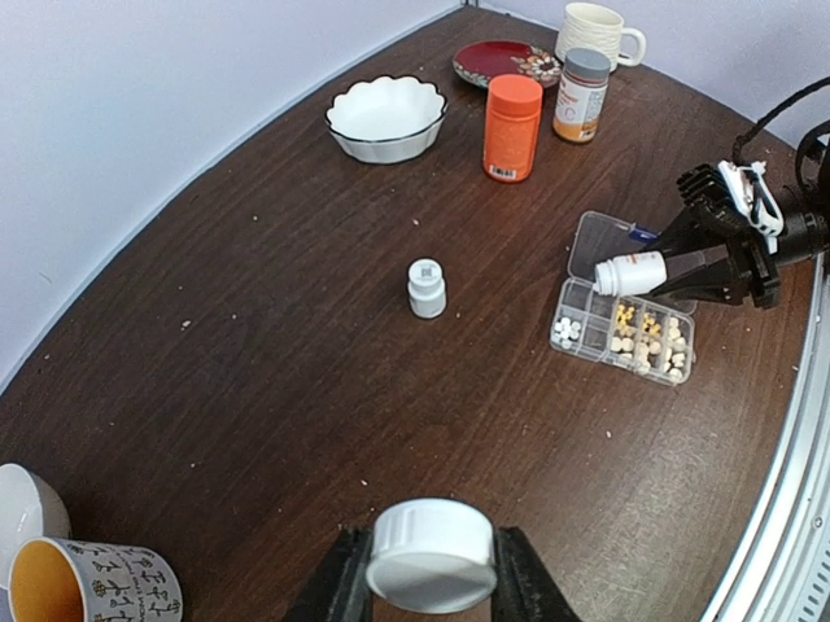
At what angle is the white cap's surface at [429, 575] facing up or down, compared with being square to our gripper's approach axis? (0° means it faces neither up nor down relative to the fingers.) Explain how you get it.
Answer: Normal (right, down, forward): [-0.10, 0.39, -0.91]
Fingers: [0.04, -0.38, 0.92]
Result: 1 degree down
